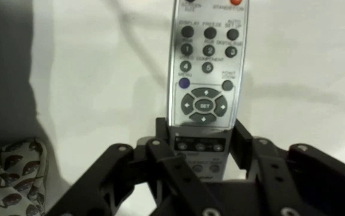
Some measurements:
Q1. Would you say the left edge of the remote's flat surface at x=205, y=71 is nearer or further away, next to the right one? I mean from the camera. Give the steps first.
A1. Normal (right, down, forward): x=0.07, y=0.16, z=-0.99
Result: Nearer

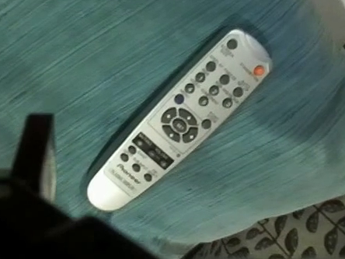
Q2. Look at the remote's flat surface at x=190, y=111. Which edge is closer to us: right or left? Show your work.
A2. Normal (right, down, forward): x=0.22, y=0.30, z=-0.93
Result: The left edge

